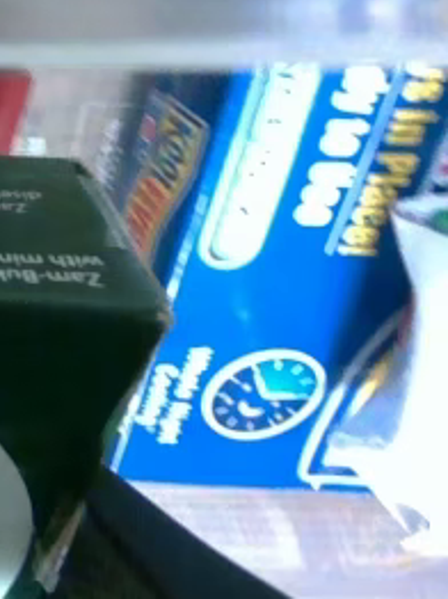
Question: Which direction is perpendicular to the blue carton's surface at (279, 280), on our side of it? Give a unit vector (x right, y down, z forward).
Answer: (0.42, 0.54, -0.73)

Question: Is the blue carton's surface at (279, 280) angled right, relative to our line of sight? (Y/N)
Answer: Y

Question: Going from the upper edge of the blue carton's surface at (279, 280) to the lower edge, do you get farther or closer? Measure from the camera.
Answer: Farther.

